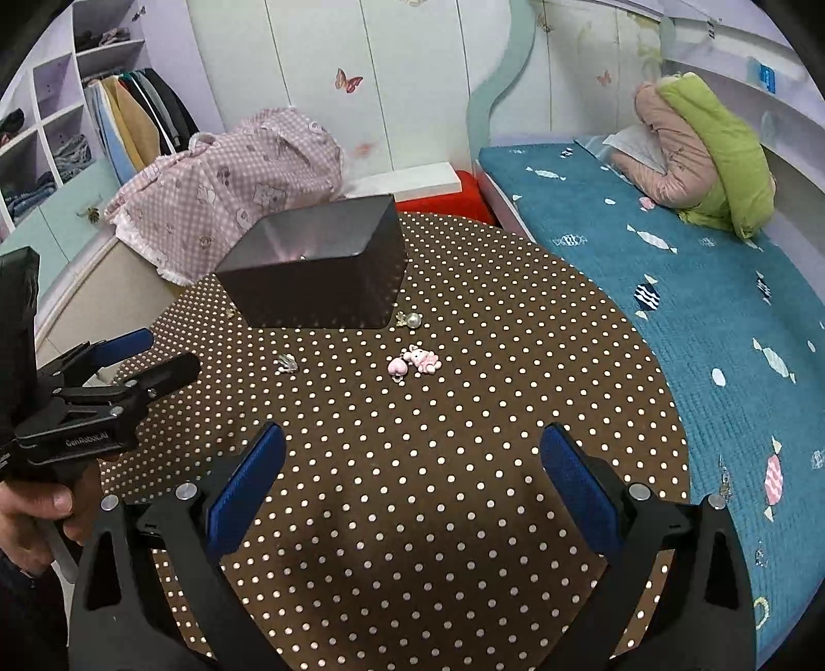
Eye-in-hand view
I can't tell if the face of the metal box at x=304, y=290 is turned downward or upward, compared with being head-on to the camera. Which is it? Down
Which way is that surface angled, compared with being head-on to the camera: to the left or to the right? Left
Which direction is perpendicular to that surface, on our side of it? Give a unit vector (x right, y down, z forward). x=-0.17, y=0.75, z=-0.64
